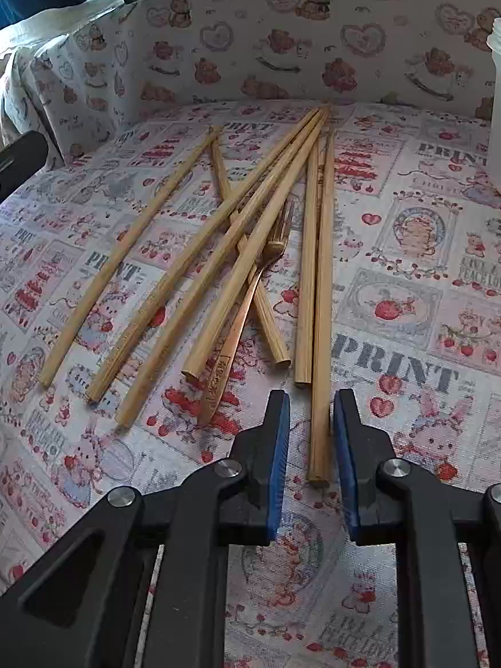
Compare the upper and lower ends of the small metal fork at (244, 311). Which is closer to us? The lower end
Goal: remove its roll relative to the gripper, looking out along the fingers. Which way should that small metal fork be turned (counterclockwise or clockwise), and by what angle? Turn it counterclockwise by 21 degrees
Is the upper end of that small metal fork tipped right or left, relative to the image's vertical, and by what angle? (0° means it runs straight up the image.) Right by 23 degrees
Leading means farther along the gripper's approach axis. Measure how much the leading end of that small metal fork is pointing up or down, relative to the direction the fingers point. Up by 45 degrees
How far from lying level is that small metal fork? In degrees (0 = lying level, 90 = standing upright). 1 degree
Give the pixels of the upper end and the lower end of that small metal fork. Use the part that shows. (294, 200) and (199, 425)
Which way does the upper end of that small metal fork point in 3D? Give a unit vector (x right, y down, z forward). [0.34, -0.86, 0.38]
